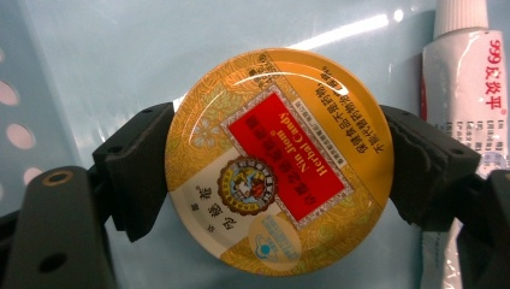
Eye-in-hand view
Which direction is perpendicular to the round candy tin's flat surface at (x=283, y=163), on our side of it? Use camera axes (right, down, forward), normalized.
(-0.04, 0.05, -1.00)
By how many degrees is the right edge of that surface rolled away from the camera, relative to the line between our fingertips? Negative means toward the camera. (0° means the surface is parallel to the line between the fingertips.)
-2
